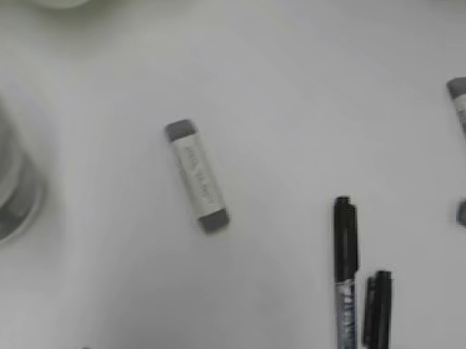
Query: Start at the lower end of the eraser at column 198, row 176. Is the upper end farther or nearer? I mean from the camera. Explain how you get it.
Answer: Ends: upper column 178, row 121; lower column 217, row 230
Axis, lower to upper (right, down, forward): [-0.34, -0.93, 0.15]
Result: farther
